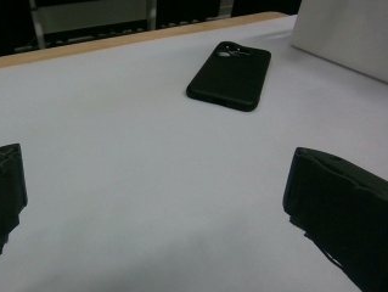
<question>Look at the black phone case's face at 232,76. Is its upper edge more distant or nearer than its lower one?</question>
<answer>More distant.</answer>
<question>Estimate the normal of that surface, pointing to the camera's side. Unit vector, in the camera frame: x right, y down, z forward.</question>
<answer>x=0.16, y=-0.74, z=-0.65</answer>
